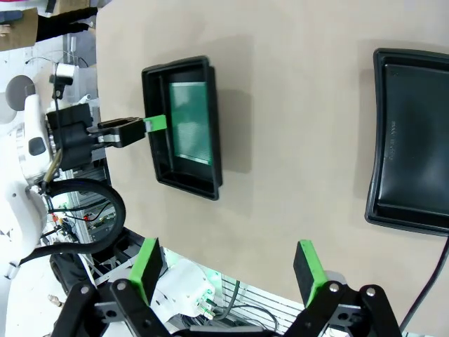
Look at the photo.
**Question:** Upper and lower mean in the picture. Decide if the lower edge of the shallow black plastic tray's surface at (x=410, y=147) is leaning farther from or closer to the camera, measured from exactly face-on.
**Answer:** farther

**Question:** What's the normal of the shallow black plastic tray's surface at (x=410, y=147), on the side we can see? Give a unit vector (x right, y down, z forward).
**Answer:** (-0.56, 0.26, -0.79)

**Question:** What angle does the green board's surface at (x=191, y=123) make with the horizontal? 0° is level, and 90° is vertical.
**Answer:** 5 degrees

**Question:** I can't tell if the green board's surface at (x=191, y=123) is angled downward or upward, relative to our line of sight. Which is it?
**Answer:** down

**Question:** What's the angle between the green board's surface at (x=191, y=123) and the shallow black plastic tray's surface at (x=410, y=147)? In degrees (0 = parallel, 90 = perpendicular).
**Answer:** 6 degrees

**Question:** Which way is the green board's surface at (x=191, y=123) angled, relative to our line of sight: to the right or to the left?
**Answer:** left

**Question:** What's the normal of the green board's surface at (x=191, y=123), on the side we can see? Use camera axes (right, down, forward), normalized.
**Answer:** (-0.62, 0.32, -0.72)

